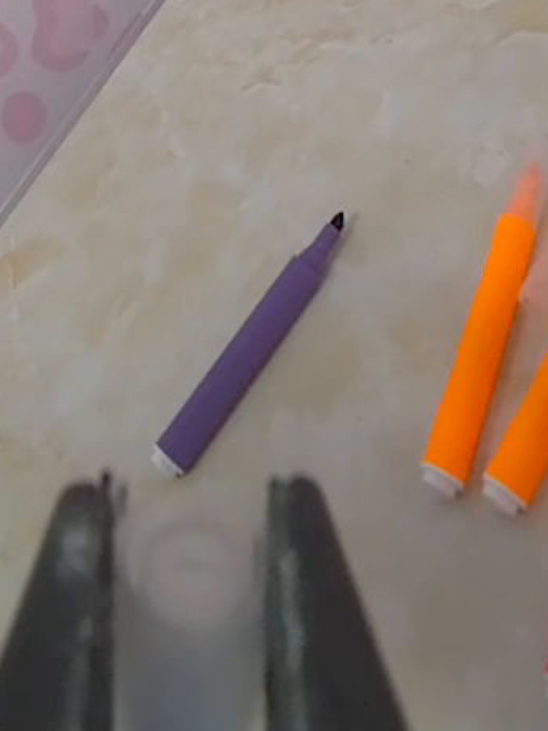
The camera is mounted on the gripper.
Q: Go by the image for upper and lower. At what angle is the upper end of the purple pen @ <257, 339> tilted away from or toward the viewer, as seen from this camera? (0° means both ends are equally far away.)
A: away from the viewer by 3°
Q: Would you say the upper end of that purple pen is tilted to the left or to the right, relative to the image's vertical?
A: to the right
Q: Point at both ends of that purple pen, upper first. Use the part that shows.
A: <345, 215> and <163, 471>
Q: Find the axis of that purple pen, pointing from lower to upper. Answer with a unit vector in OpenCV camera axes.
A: [0.63, -0.78, 0.05]
